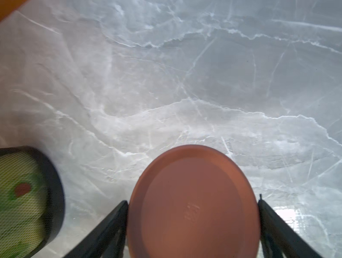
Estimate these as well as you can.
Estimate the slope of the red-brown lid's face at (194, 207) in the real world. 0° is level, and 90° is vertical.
13°
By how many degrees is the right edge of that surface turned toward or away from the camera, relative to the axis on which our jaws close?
toward the camera by 6°
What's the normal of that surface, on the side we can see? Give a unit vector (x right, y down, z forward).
[-0.26, -0.09, -0.96]
